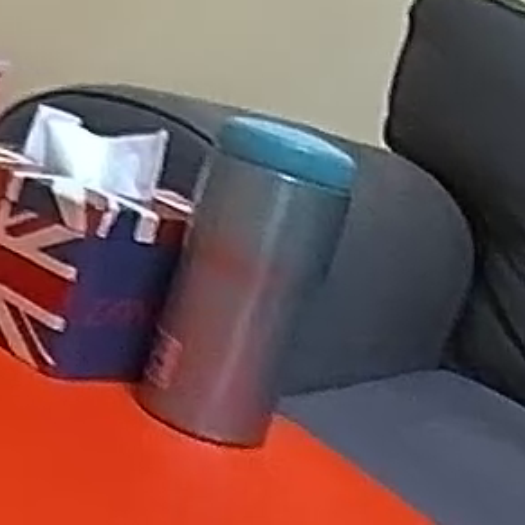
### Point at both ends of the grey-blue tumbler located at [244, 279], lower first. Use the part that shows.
[194, 435] and [292, 126]

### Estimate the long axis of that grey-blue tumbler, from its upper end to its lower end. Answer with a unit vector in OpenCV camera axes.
x=-0.31, y=0.94, z=0.17

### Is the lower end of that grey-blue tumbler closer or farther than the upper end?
Farther

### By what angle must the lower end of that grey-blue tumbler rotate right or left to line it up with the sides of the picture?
Turn it right by 18°

